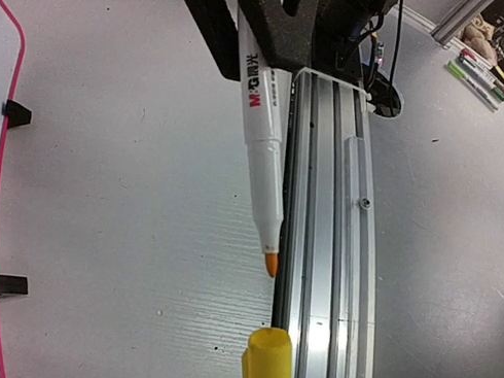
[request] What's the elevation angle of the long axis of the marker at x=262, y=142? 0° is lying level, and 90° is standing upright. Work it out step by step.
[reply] Ends: upper x=250, y=8; lower x=275, y=276
Axis, lower to upper (right, down, forward): x=-0.09, y=-1.00, z=0.00
Up: x=0.29, y=-0.43, z=-0.86
Result: 24°
